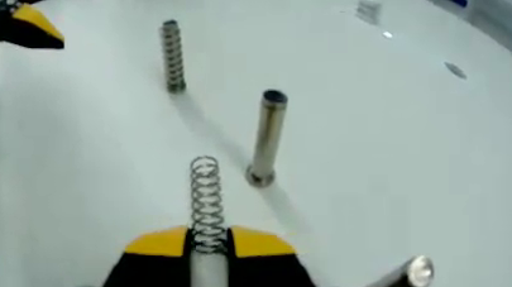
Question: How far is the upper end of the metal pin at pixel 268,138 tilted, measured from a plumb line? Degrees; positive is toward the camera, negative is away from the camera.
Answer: 1

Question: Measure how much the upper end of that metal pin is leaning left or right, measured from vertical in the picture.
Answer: 10 degrees right

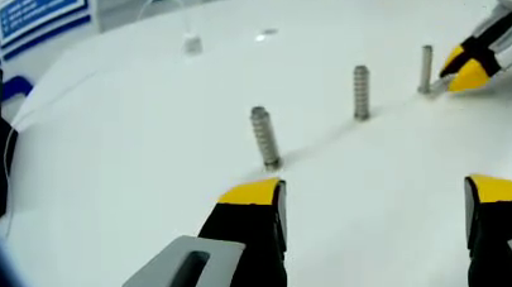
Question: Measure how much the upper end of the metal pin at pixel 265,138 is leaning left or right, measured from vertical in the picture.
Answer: 16 degrees left

